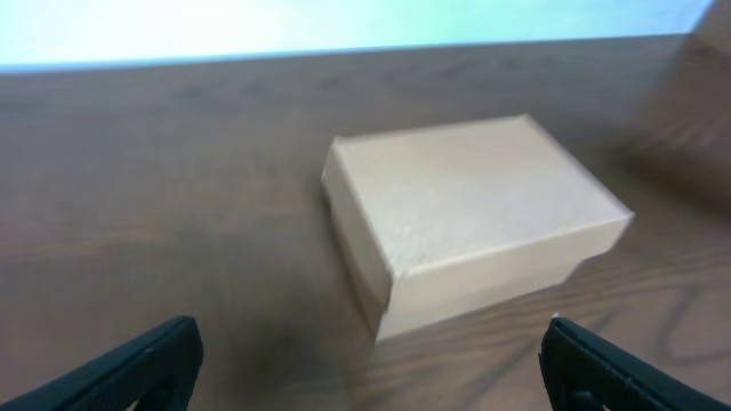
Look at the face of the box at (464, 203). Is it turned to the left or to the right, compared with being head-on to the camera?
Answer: right
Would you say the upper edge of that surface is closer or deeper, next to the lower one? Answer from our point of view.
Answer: deeper
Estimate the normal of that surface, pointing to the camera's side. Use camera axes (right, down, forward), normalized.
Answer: (0.09, -0.68, -0.73)
